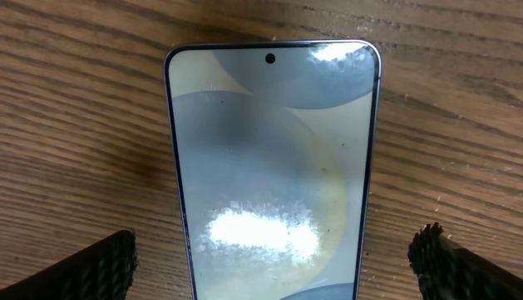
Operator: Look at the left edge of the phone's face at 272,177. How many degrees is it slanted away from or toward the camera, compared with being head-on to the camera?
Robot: away from the camera by 1°
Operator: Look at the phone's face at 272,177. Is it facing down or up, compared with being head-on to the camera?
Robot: down
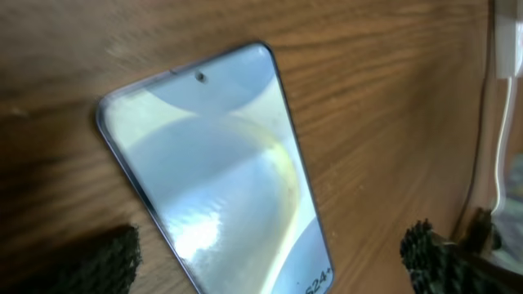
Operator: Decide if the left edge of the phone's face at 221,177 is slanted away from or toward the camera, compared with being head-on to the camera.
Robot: toward the camera
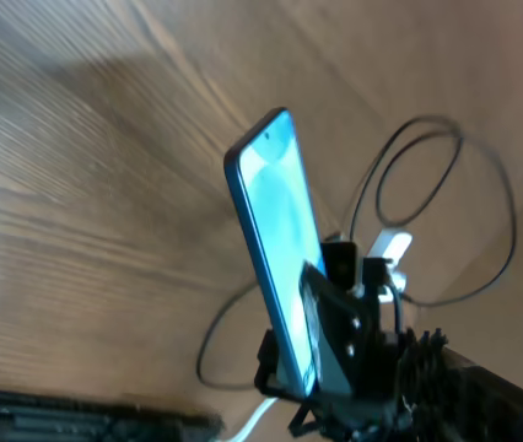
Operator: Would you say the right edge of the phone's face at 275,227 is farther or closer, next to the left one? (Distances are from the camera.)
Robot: farther
